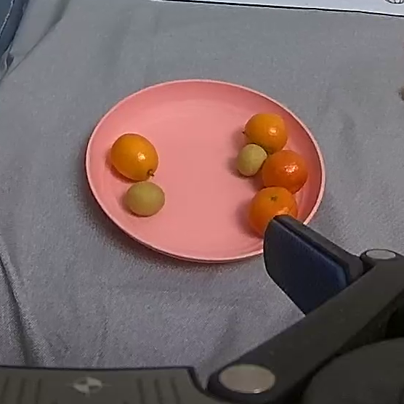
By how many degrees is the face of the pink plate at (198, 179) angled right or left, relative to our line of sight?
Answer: right by 7 deg
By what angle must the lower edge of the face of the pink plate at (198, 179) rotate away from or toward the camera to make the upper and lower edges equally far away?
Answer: turn it away from the camera by 37 deg
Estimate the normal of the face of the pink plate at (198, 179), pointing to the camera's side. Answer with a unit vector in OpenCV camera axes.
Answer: [0.11, -0.57, -0.81]
